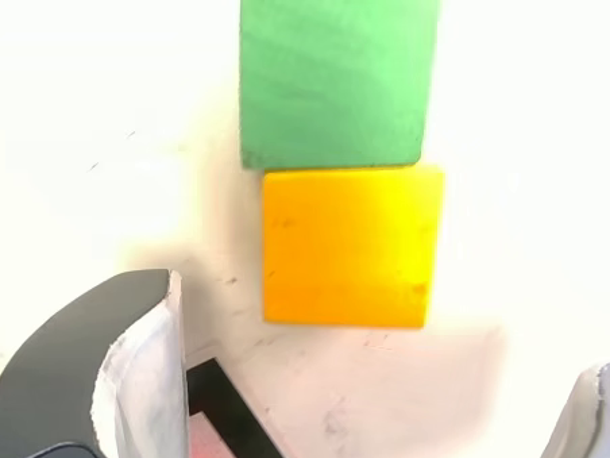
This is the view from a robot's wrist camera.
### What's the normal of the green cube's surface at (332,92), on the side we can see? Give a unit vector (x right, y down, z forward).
x=-0.05, y=0.24, z=-0.97

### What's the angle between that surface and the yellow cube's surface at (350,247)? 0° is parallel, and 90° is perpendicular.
0 degrees

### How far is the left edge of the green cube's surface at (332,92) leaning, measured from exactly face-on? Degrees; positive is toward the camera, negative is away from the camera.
-1

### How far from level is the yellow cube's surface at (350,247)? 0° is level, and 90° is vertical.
2 degrees

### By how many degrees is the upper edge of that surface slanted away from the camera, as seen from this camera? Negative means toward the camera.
-16

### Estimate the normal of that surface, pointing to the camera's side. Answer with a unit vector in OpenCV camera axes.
x=-0.05, y=0.24, z=-0.97

